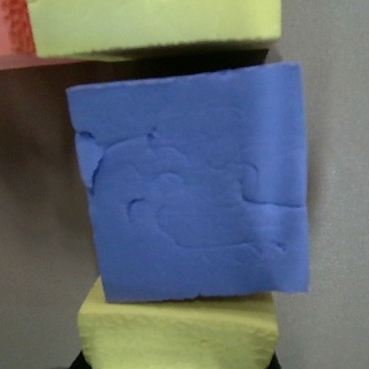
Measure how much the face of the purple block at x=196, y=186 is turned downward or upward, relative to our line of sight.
14 degrees down
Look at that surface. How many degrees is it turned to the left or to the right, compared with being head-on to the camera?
7 degrees left
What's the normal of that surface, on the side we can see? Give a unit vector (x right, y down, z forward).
(-0.15, 0.24, -0.96)
